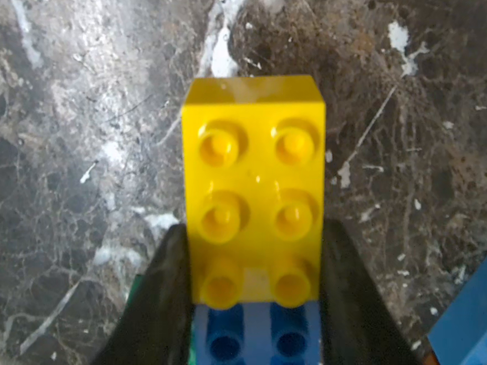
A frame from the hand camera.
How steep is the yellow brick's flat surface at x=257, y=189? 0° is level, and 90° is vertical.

3°

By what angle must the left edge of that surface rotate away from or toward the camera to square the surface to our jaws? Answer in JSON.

{"turn": "away", "degrees": 3}

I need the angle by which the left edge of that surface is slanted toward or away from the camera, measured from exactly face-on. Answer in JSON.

{"direction": "toward", "degrees": 3}

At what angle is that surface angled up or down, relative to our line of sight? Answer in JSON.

{"direction": "down", "degrees": 30}

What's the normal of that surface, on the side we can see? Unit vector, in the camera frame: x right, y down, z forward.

[0.02, 0.49, -0.87]

